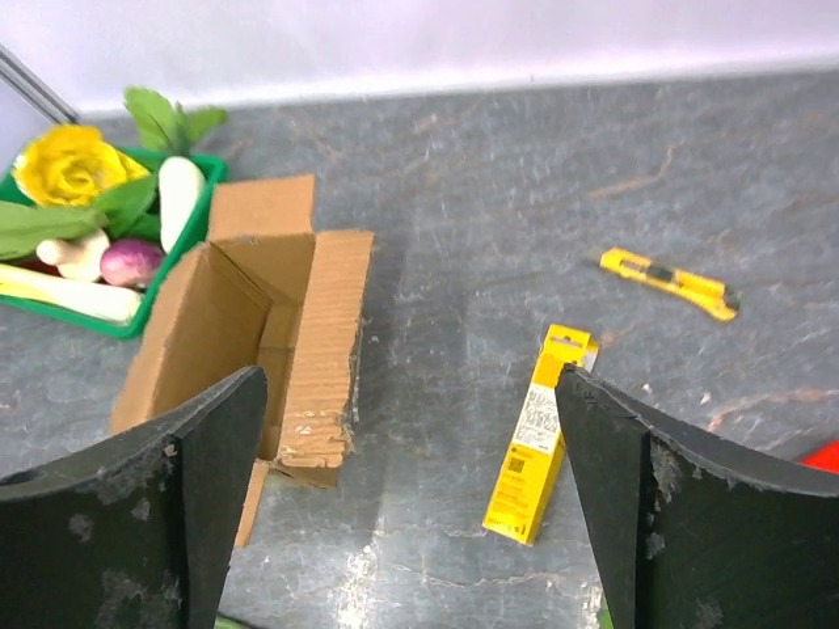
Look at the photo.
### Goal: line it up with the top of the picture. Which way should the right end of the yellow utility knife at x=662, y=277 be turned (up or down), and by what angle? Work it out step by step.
Ends: right x=741, y=306; left x=590, y=251
Result: turn it 20° up

